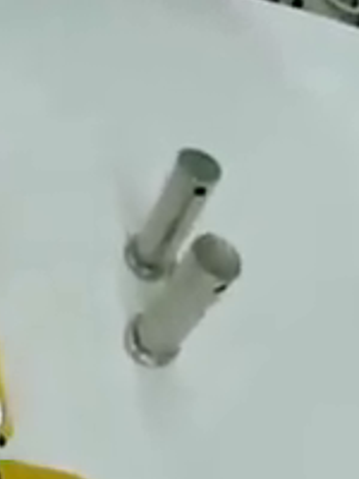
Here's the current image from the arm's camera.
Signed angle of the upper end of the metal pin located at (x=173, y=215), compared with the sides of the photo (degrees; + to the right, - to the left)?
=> 29
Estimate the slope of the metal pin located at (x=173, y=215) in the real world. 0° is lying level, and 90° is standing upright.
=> 89°
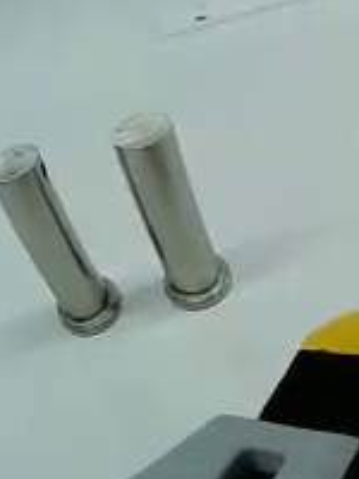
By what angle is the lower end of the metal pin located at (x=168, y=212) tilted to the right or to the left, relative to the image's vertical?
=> right by 20°
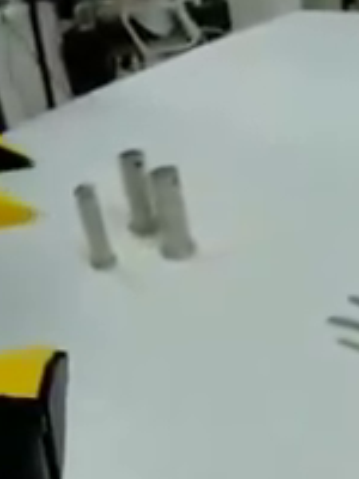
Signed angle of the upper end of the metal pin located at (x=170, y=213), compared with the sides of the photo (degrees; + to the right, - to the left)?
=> -11
